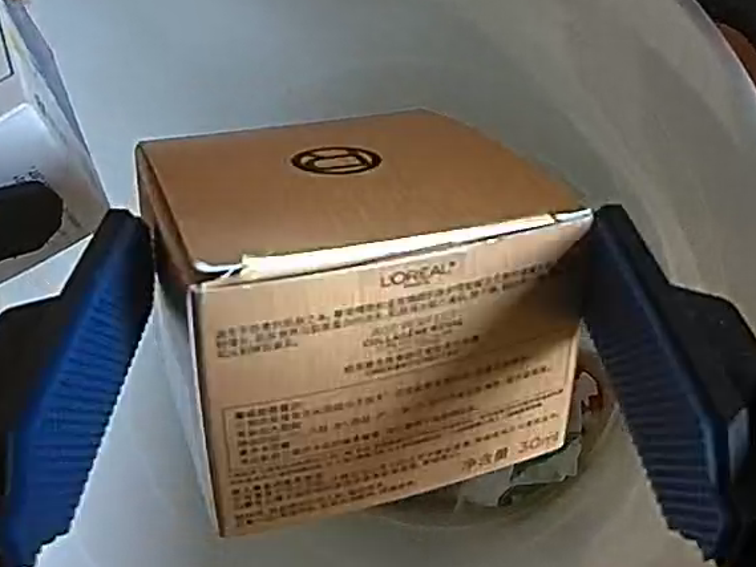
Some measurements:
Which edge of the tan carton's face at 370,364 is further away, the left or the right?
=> right
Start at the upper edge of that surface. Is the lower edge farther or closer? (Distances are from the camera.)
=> farther
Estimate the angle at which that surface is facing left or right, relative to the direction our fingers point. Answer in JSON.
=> {"direction": "right", "degrees": 19}
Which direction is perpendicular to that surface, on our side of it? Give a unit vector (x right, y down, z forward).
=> [0.34, 0.49, -0.80]
